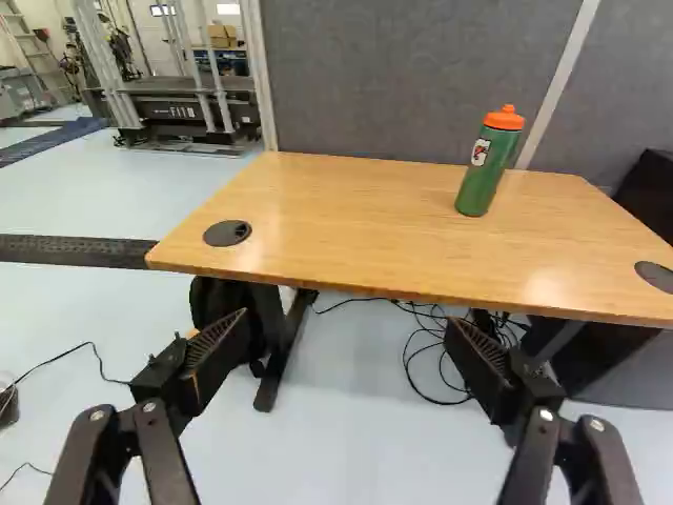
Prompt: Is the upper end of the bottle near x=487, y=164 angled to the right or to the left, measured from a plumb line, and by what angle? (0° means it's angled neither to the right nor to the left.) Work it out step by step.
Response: Ends: upper x=510, y=104; lower x=468, y=215
Axis, lower to upper (right, down, forward): x=-0.01, y=-0.77, z=-0.64
Up: x=0.00, y=-0.77, z=-0.64
Result: 1° to the left

